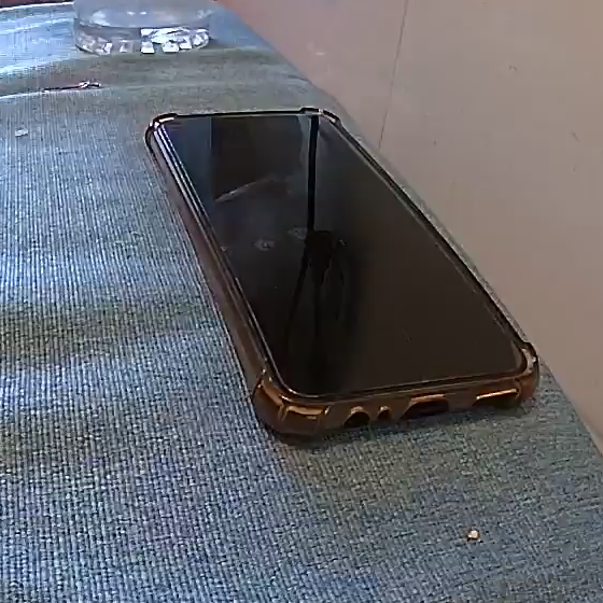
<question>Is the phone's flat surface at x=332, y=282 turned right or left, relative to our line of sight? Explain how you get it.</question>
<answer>Normal (right, down, forward): [0.13, -0.77, -0.63]
Result: right</answer>
